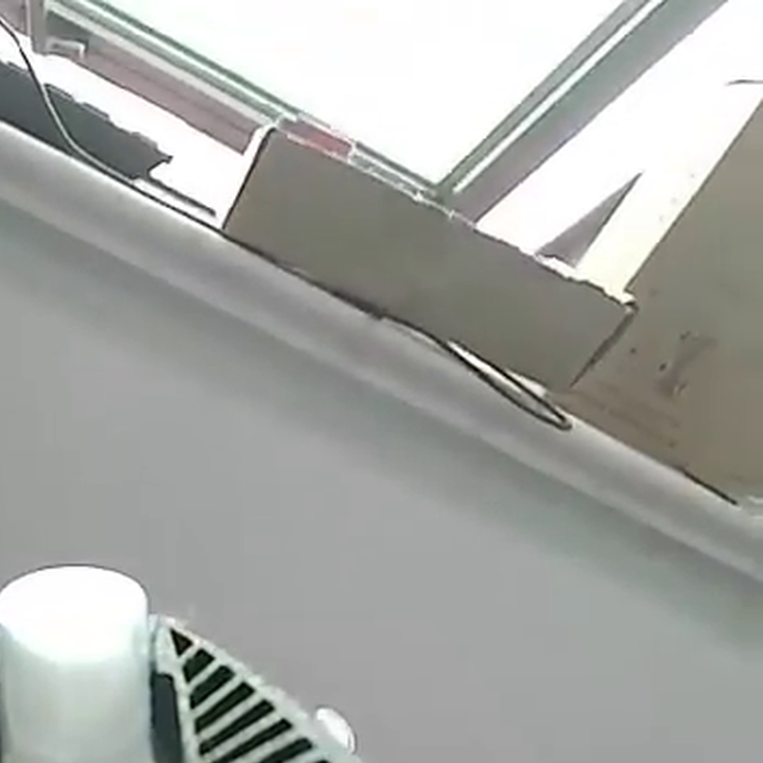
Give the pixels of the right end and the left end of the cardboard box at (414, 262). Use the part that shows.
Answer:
(605, 353) and (236, 178)
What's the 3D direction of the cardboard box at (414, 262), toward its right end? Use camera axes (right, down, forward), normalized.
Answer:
x=0.85, y=0.42, z=0.33
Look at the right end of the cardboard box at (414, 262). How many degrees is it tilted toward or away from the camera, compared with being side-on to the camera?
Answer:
19° away from the camera.
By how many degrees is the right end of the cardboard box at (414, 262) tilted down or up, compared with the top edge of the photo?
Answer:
25° down.
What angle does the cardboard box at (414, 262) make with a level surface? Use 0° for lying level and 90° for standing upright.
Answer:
1°.
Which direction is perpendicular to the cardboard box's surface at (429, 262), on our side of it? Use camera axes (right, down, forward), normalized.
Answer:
x=0.12, y=0.46, z=-0.88
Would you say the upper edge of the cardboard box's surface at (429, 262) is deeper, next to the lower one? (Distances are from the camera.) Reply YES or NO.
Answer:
NO
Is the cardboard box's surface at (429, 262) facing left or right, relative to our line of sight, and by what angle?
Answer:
10° right.
